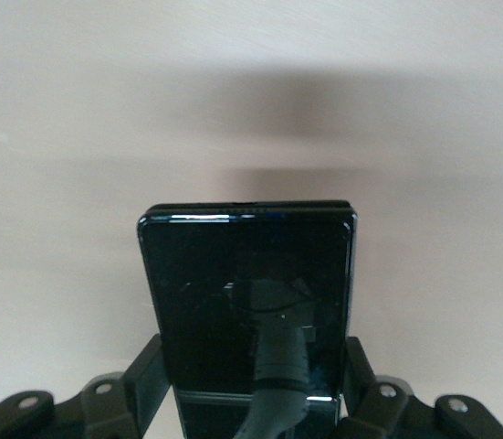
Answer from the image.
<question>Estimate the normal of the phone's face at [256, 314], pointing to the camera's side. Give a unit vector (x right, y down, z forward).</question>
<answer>(-0.12, 0.38, -0.92)</answer>
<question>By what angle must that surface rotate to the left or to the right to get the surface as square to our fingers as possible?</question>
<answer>turn it 3° right</answer>
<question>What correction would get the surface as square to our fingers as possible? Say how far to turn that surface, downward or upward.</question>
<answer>turn it 16° up</answer>
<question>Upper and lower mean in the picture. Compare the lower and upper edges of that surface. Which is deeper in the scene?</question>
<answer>lower</answer>
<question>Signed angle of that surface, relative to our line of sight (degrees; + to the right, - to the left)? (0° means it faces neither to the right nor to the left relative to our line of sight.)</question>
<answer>-7</answer>
